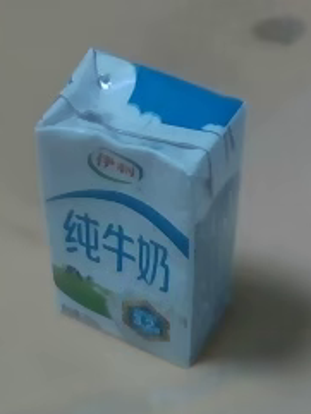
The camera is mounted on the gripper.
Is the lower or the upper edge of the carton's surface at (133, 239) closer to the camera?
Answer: The upper edge
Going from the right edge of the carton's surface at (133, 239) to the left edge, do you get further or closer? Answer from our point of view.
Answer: Further
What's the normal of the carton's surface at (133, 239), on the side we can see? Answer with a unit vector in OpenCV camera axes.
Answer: (-0.45, 0.62, -0.64)
